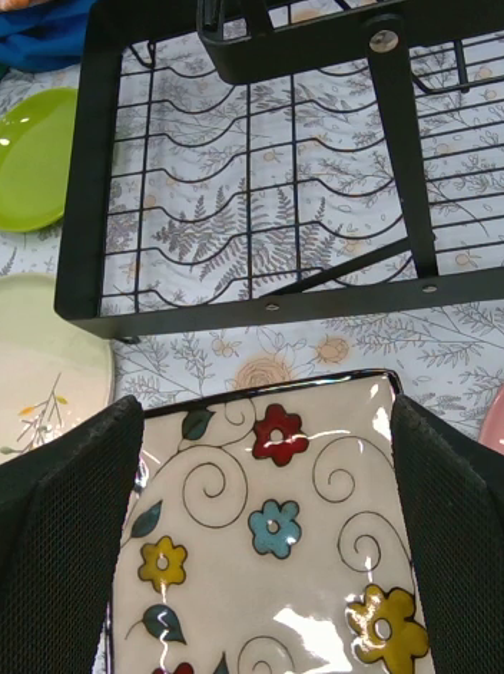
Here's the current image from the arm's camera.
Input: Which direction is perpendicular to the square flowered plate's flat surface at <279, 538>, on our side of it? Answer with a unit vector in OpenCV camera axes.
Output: (-0.34, -0.29, -0.90)
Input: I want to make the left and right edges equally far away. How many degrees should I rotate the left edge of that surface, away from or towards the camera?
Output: Turn it 17° towards the camera.
